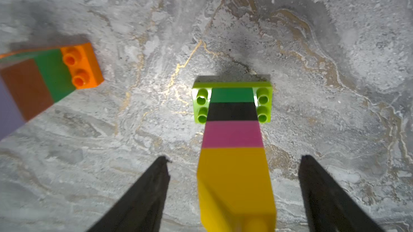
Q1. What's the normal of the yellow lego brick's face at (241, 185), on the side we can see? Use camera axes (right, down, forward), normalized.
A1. [-0.11, -0.70, -0.70]

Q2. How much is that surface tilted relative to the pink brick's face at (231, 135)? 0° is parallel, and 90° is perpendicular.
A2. 7°.

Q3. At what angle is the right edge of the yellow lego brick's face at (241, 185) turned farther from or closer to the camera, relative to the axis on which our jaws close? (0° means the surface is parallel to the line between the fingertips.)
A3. Closer to the camera by 1°.

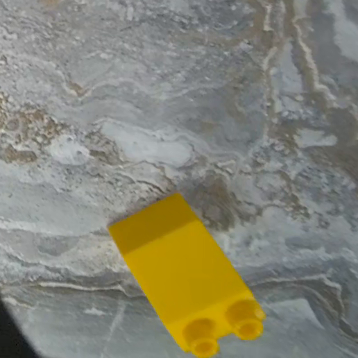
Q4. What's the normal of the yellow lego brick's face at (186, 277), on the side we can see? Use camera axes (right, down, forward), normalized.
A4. [0.14, 0.04, -0.99]

